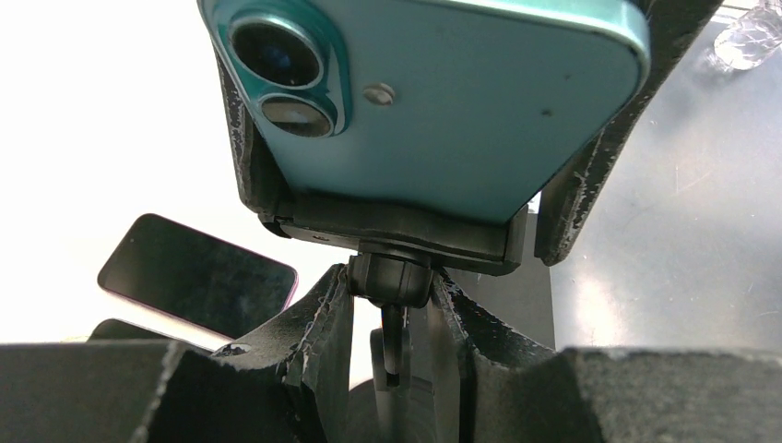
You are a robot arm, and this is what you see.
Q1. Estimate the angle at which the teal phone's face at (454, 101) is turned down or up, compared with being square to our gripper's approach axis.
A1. down by 17 degrees

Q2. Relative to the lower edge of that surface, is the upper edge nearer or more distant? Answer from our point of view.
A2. nearer

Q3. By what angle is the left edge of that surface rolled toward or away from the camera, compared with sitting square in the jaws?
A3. away from the camera by 8 degrees

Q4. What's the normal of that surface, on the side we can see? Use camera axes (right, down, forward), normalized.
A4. [-0.15, 0.90, -0.40]

